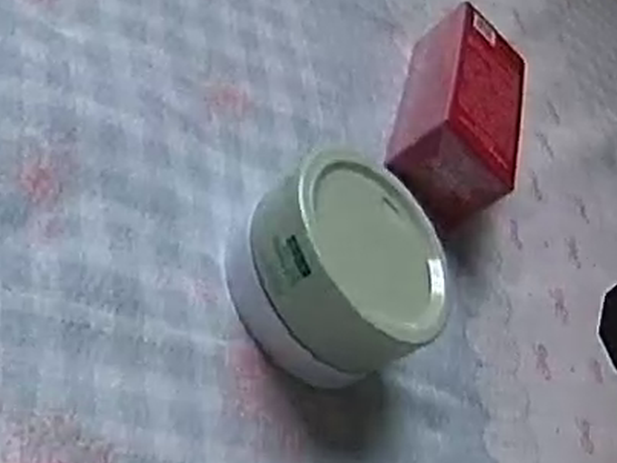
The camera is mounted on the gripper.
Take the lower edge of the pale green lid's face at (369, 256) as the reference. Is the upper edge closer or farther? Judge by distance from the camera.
farther
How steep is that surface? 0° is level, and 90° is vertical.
2 degrees
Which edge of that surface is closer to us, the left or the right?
left
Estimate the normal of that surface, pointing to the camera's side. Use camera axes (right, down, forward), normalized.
x=0.63, y=-0.47, z=-0.62
